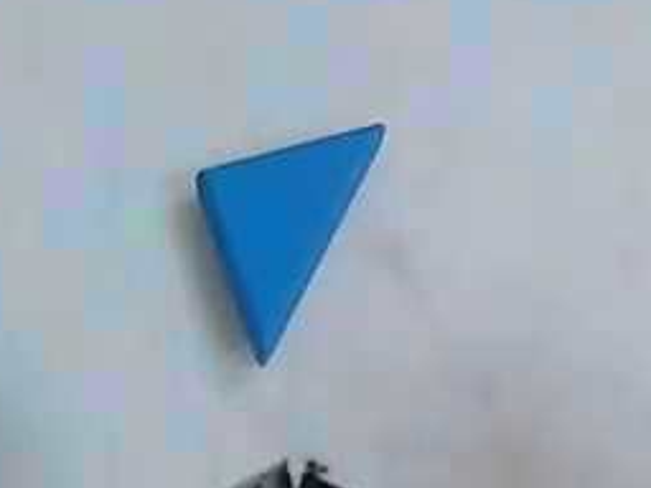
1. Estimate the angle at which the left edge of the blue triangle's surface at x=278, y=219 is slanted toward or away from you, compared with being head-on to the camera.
7° toward
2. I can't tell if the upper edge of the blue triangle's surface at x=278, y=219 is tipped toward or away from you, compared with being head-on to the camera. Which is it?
away
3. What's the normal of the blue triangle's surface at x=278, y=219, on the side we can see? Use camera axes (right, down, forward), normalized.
(0.15, -0.38, -0.91)
